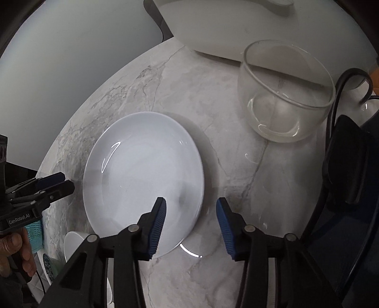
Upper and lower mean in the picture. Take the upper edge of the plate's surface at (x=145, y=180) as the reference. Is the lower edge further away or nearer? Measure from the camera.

Nearer.

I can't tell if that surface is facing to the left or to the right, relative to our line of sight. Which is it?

To the left.

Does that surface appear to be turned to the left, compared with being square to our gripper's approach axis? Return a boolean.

True

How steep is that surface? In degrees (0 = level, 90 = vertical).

3 degrees.

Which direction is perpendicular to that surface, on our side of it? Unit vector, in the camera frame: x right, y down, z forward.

(-0.30, -0.30, -0.90)

